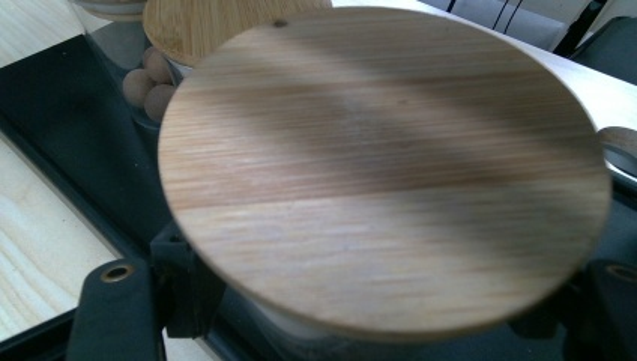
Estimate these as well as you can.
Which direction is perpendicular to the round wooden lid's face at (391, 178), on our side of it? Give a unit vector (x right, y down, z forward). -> [0.00, -0.57, -0.82]
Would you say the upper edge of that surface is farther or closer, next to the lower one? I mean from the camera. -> farther
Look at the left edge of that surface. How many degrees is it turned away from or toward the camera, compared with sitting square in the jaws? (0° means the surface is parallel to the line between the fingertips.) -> away by 1°
